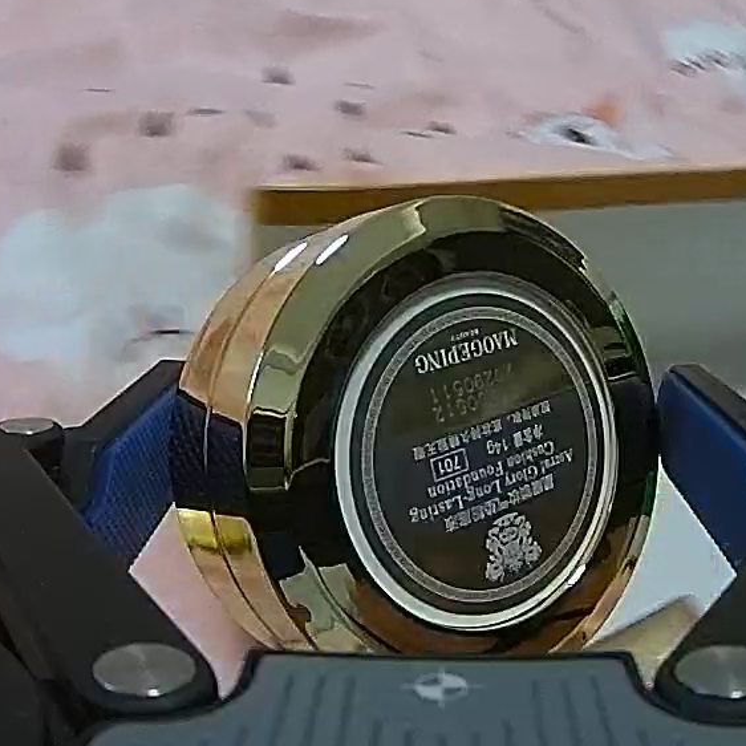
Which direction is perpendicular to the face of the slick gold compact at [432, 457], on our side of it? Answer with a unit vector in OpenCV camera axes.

x=0.42, y=-0.05, z=-0.91

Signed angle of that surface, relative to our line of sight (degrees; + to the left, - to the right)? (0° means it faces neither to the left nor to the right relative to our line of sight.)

-28

